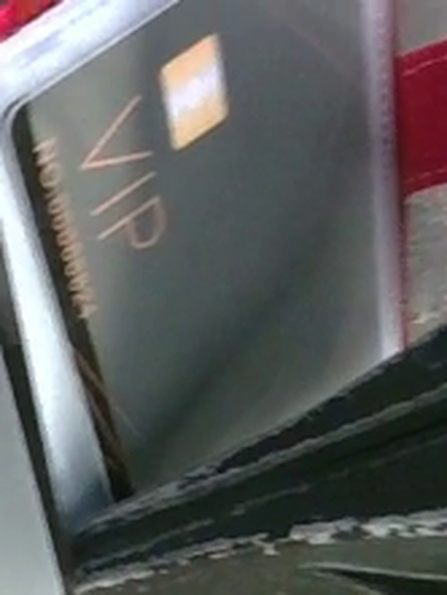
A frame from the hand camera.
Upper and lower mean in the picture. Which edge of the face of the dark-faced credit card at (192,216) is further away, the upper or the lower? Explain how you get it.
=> Normal (right, down, forward): [0.74, 0.24, -0.63]
Result: the lower edge
